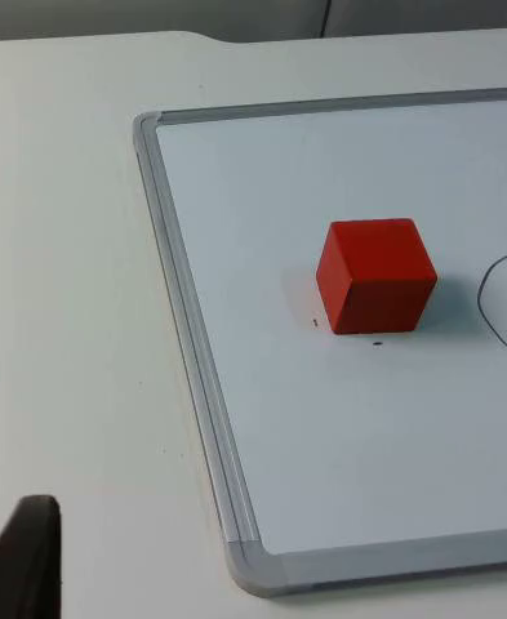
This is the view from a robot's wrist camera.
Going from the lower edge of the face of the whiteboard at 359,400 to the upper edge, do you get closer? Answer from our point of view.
no
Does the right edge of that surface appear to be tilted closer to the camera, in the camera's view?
no
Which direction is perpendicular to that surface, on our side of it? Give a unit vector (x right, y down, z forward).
[0.13, -0.67, -0.73]
